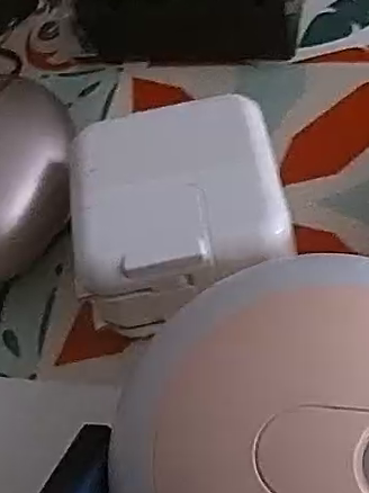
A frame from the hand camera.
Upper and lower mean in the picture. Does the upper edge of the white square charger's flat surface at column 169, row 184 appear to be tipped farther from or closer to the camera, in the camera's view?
Farther from the camera.
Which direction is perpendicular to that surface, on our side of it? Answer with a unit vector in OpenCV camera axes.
x=-0.15, y=-0.53, z=-0.83
